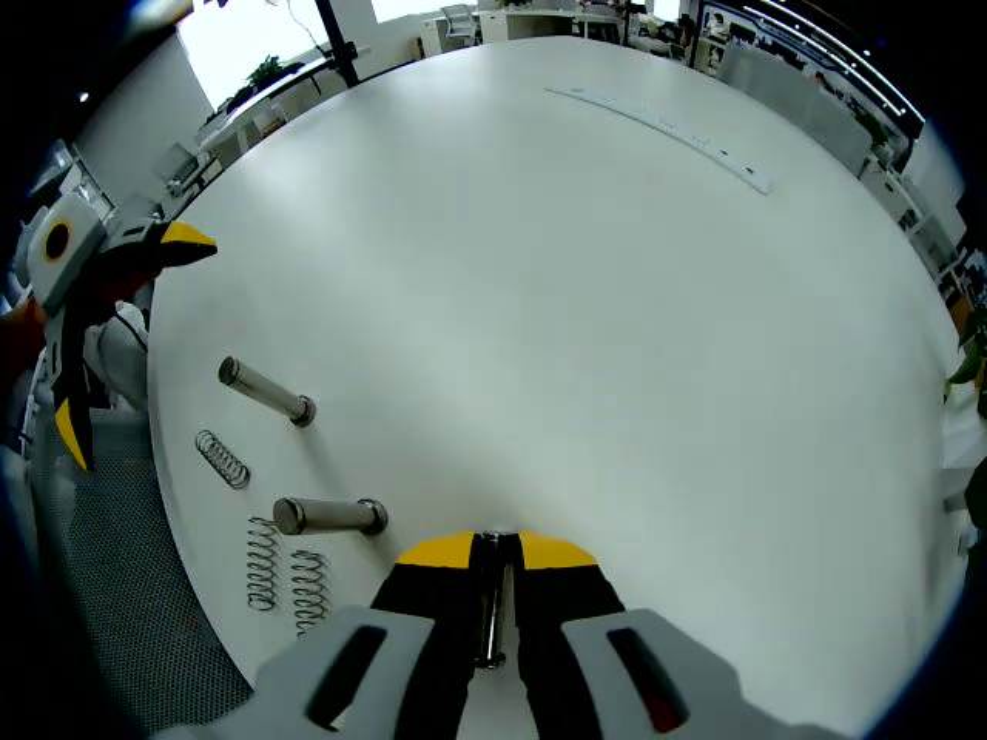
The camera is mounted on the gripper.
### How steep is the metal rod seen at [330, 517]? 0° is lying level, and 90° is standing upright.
89°

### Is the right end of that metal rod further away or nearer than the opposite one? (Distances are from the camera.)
further away

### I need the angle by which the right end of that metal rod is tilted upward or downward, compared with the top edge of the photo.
1° down

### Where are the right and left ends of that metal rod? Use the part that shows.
[387, 516] and [273, 514]

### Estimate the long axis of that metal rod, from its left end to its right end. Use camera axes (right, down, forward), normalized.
[0.12, 0.40, 0.91]

